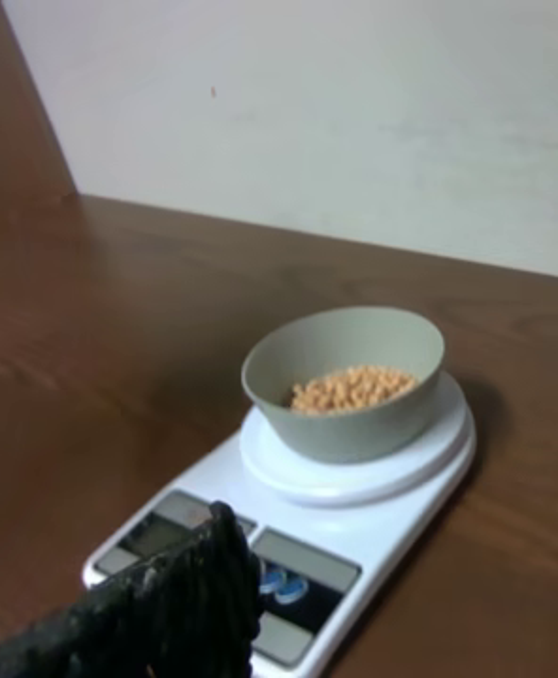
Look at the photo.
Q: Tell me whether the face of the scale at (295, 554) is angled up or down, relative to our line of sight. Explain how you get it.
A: Normal (right, down, forward): x=-0.27, y=-0.81, z=-0.52
Result: up
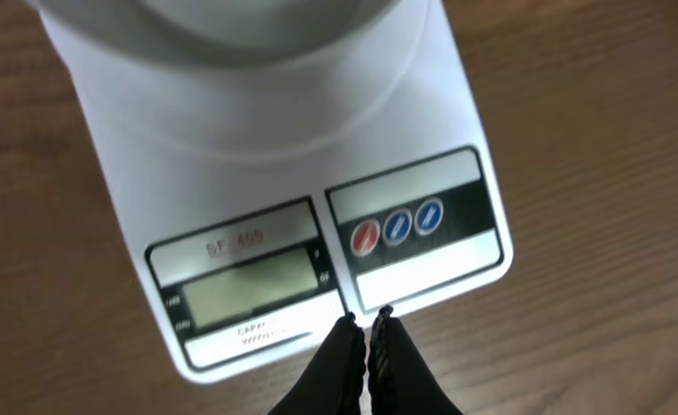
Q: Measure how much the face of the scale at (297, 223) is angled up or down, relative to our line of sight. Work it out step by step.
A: Normal (right, down, forward): x=0.07, y=0.07, z=-1.00
Result: 6° down
